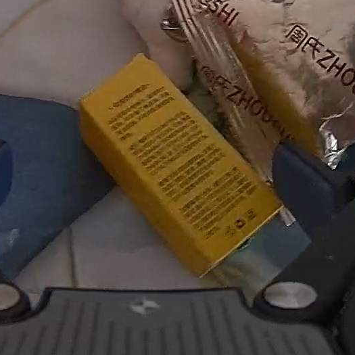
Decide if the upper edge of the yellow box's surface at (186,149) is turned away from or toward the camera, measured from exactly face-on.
Away.
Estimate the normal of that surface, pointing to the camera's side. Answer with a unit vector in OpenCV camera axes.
[0.10, -0.31, -0.95]
